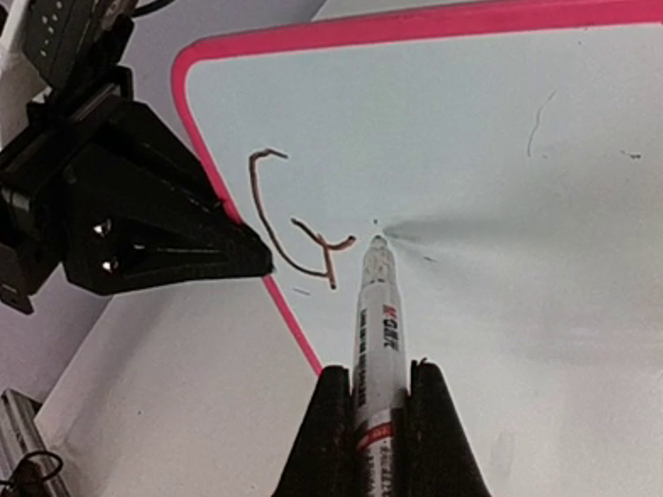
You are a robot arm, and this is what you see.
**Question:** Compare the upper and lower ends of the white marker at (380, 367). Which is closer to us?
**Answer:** the lower end

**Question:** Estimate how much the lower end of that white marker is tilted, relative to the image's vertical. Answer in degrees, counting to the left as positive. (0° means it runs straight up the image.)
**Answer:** 2

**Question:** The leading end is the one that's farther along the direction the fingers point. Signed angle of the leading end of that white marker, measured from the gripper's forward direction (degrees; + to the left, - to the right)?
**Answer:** -1

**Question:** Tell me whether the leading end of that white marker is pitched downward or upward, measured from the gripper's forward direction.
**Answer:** downward

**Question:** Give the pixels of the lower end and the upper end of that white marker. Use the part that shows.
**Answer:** (376, 496) and (383, 237)

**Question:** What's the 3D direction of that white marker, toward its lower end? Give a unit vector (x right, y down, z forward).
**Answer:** x=-0.10, y=0.42, z=-0.90

